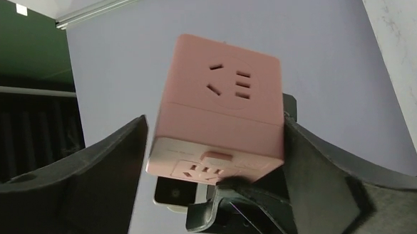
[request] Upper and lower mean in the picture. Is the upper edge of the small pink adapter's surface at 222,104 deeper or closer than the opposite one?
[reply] Deeper
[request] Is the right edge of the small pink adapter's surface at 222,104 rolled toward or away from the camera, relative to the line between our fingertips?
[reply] Away from the camera
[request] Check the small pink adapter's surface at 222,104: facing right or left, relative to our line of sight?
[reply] Right
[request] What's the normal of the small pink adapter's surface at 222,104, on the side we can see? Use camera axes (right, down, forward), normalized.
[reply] [0.23, -0.38, -0.89]
